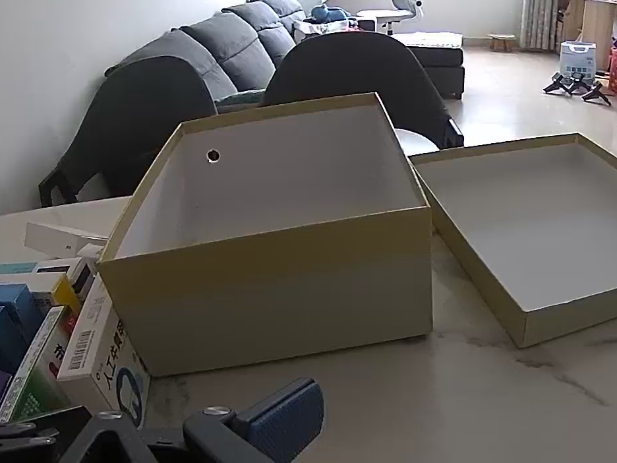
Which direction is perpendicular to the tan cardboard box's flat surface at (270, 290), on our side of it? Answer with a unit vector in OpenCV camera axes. x=0.03, y=0.51, z=-0.86
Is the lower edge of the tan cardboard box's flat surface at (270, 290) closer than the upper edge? No
